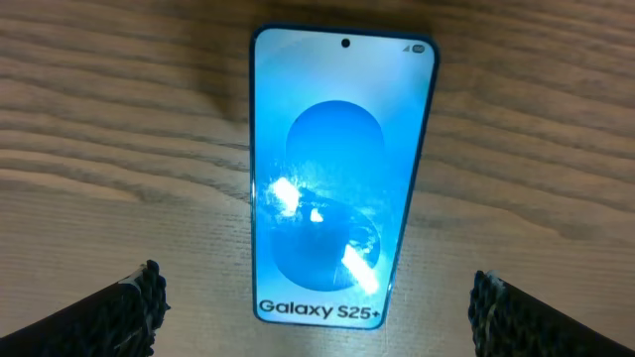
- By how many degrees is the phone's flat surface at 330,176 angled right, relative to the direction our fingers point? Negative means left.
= -1
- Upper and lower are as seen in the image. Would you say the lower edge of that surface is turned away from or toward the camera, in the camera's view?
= Away from the camera.
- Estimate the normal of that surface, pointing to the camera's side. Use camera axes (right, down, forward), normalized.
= [-0.03, 0.41, -0.91]
